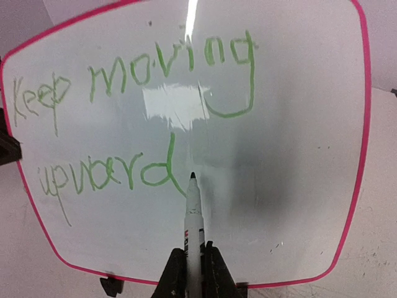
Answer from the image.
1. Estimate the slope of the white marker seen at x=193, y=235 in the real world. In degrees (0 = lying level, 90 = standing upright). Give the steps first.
Ends: lower x=195, y=297; upper x=192, y=172
Axis, upper to lower (right, down, forward): x=0.03, y=0.49, z=-0.87
Up: x=-0.13, y=-0.59, z=-0.80
Result: 24°
